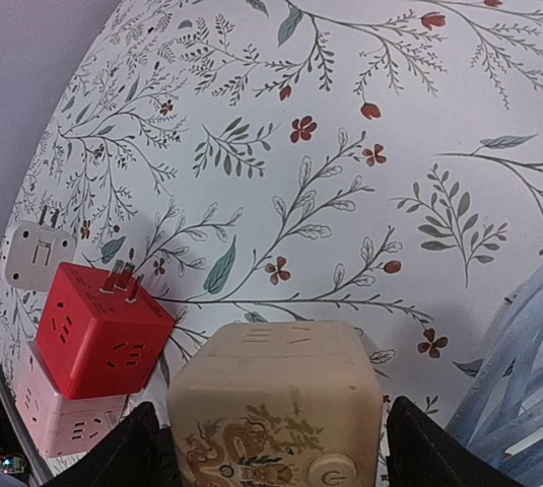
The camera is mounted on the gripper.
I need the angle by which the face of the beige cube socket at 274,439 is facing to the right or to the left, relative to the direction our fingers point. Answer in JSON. {"direction": "left", "degrees": 6}
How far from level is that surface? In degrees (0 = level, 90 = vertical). 25 degrees
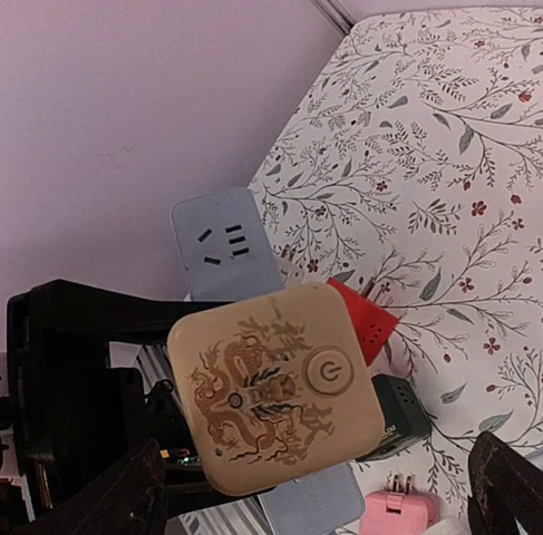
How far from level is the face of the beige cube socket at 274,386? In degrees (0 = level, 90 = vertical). 47 degrees
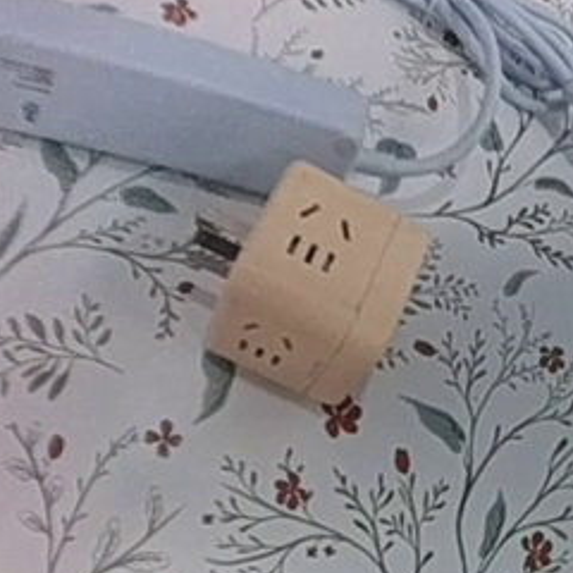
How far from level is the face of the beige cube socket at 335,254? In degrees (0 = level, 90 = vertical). 1 degree
